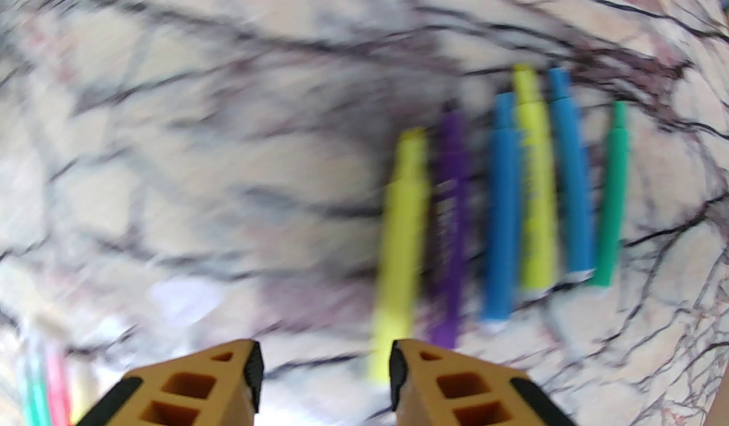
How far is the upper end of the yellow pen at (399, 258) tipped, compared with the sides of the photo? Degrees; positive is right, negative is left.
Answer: 7
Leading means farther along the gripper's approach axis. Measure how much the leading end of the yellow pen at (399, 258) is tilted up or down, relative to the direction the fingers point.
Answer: 46 degrees up.
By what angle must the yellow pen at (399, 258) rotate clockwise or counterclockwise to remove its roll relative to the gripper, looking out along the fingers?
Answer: Turn it 11 degrees counterclockwise.
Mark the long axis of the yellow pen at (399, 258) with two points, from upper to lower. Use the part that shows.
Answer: (412, 128) and (379, 384)
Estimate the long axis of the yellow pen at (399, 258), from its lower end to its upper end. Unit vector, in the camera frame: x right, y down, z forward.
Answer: x=0.11, y=-0.99, z=0.10
